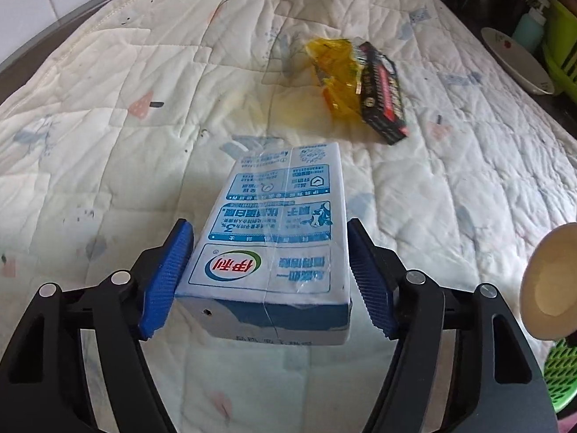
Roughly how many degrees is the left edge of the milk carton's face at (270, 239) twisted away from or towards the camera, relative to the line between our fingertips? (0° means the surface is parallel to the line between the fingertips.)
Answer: 10° away
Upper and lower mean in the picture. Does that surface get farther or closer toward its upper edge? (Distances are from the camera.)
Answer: farther
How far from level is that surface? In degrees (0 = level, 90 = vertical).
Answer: 28°
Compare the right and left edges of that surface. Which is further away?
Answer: left
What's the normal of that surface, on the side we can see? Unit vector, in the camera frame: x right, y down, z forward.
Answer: [-0.13, -0.72, -0.68]
